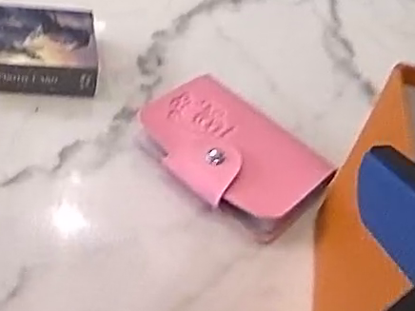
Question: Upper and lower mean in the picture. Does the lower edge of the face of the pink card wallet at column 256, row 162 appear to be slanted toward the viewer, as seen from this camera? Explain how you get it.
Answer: Normal (right, down, forward): (0.22, -0.67, -0.71)
Result: Yes

